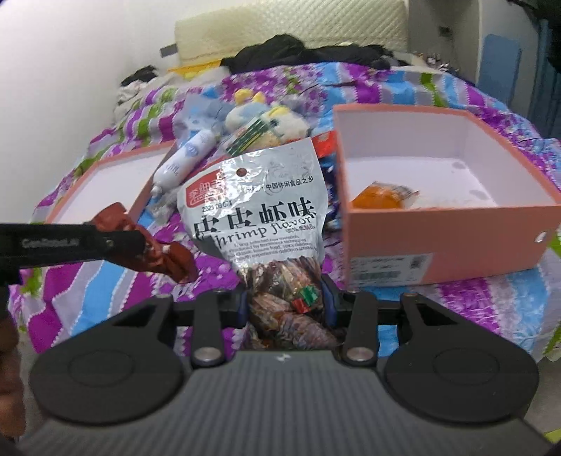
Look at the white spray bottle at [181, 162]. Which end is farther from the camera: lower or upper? the upper end
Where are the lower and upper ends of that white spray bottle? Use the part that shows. [152, 195] and [213, 131]
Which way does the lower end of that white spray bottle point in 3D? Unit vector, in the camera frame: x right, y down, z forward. (-0.30, 0.72, -0.63)
